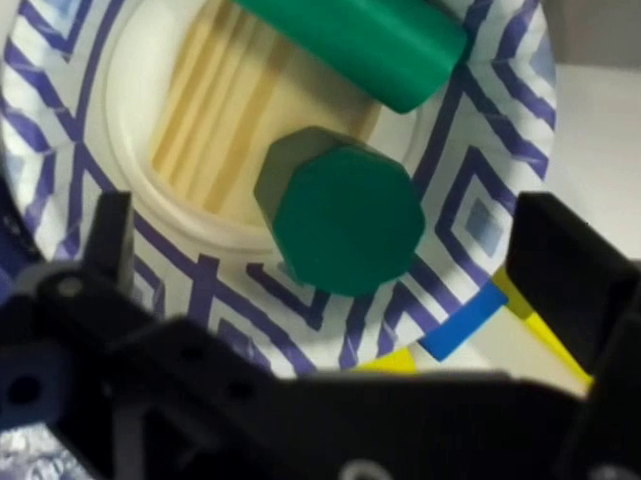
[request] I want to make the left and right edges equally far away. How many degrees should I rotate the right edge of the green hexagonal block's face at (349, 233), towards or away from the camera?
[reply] turn it 15° towards the camera
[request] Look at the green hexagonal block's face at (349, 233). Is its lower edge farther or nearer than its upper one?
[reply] farther
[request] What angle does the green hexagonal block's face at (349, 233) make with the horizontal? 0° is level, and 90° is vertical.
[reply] 3°
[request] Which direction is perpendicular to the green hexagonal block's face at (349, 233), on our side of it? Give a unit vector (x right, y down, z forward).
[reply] x=0.21, y=0.27, z=-0.94
